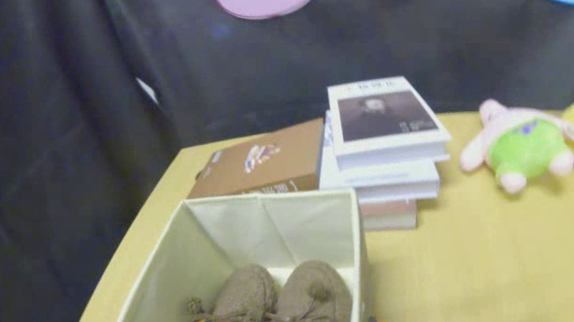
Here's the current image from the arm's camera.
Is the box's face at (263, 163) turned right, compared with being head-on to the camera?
No.
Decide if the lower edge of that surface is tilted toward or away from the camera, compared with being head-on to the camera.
Toward.
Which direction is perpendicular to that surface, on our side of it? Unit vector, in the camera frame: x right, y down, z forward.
[-0.44, -0.73, -0.52]
